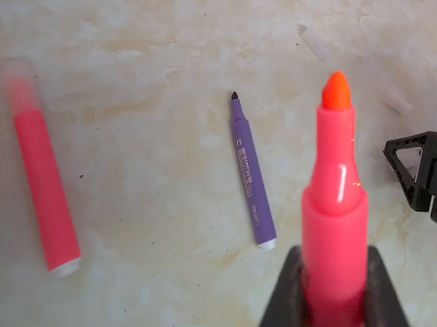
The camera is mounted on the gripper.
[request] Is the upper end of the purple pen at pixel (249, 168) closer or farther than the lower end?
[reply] Farther.
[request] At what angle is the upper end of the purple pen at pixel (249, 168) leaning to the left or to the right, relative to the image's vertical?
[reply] Left by 13°.
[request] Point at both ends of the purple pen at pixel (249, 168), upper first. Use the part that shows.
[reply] (232, 92) and (268, 250)
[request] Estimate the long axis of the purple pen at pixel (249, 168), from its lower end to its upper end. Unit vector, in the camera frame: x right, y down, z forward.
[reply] x=-0.23, y=-0.96, z=0.18
